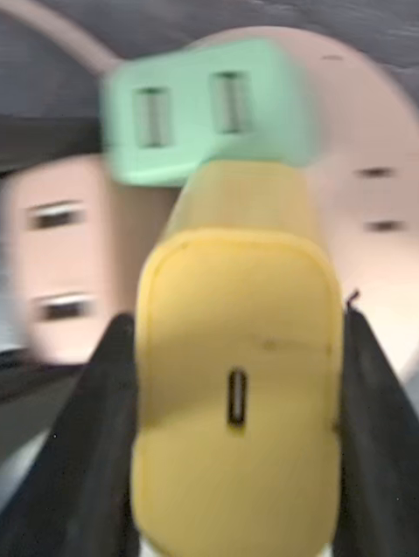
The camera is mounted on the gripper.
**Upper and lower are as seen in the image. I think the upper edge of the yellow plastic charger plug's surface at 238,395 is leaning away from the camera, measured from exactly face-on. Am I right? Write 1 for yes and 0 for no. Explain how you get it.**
Normal (right, down, forward): x=-0.09, y=0.26, z=-0.96
Result: 0

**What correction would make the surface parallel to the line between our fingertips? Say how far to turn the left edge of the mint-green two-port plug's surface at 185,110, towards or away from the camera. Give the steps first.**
Normal (right, down, forward): x=-0.18, y=0.15, z=-0.97
Line between the fingertips: x=1.00, y=0.01, z=-0.03
Result: Turn it 9 degrees towards the camera

